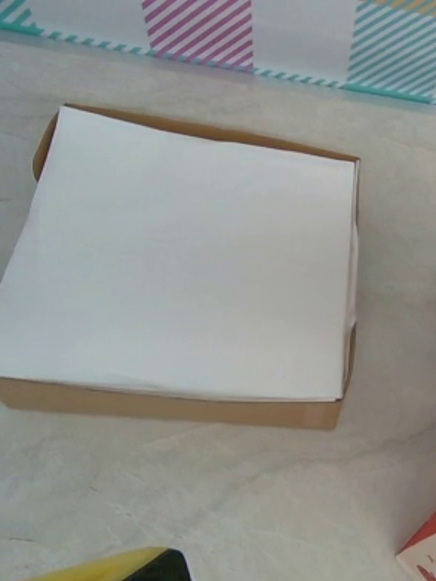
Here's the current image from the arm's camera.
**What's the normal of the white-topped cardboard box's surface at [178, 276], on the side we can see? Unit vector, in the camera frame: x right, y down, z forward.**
(-0.06, -0.51, -0.86)

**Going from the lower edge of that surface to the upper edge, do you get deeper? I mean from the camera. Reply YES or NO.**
YES

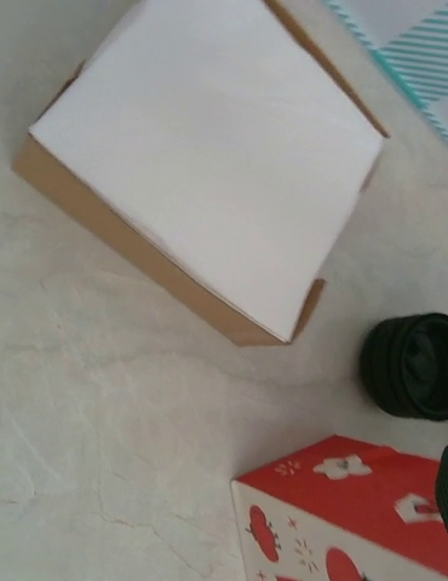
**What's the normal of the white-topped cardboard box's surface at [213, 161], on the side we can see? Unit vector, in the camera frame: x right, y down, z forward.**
(0.54, -0.10, -0.84)

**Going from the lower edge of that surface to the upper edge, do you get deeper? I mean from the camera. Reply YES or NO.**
YES

